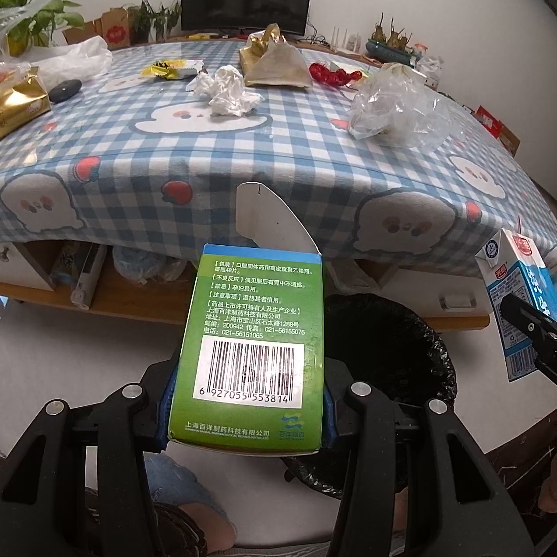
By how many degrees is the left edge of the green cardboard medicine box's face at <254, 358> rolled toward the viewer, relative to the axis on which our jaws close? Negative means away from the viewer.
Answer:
1
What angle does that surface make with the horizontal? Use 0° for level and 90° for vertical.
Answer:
2°
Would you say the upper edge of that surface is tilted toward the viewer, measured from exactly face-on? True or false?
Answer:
false
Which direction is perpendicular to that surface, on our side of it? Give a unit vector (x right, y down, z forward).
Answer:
(0.13, -0.51, -0.85)
